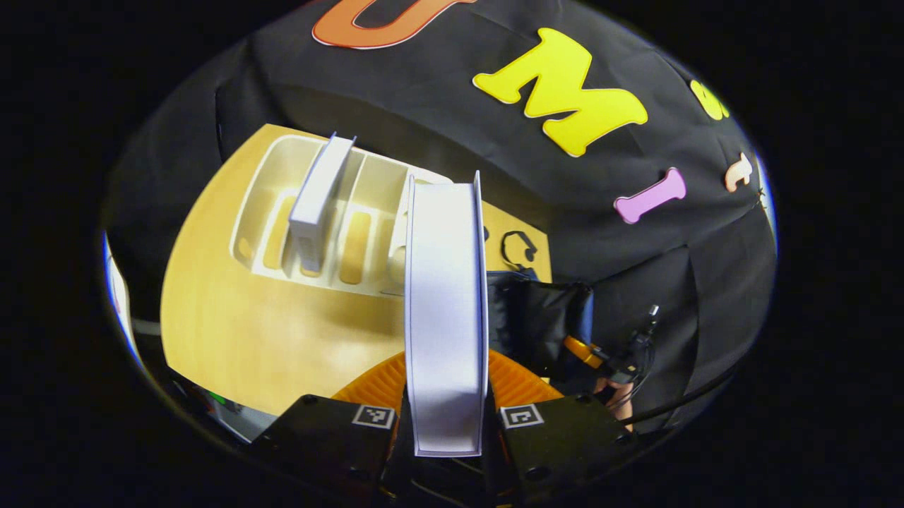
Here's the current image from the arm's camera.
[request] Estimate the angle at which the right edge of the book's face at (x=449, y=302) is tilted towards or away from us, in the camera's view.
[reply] away from us by 2 degrees
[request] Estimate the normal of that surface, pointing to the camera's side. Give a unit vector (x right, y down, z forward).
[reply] [0.04, -0.27, -0.96]
